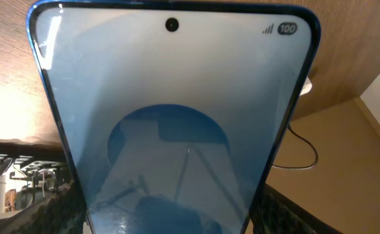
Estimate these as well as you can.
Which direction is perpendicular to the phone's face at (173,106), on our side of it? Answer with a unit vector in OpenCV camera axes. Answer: (0.04, 0.48, -0.88)
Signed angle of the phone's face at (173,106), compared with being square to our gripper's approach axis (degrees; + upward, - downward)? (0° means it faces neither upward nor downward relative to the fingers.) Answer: -3
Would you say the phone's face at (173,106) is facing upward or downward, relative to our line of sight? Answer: downward
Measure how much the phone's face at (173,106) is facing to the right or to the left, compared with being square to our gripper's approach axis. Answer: 1° to the left
